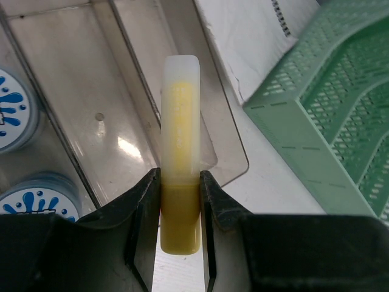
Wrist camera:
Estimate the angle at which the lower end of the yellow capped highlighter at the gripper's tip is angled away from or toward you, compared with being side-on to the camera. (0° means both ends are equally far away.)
3° toward.
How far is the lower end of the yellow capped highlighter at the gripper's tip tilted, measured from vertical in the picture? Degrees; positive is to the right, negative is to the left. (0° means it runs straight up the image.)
0
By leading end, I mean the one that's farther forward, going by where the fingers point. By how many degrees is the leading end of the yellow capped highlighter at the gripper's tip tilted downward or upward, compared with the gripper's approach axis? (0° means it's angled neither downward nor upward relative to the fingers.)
35° up.
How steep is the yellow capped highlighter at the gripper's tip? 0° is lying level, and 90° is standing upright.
7°.
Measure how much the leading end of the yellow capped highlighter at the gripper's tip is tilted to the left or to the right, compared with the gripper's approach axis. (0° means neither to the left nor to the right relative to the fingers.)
0°.
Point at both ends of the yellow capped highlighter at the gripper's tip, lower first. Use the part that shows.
(179, 255) and (180, 54)
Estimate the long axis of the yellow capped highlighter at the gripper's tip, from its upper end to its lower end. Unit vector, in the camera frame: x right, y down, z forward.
(0.00, 1.00, -0.08)
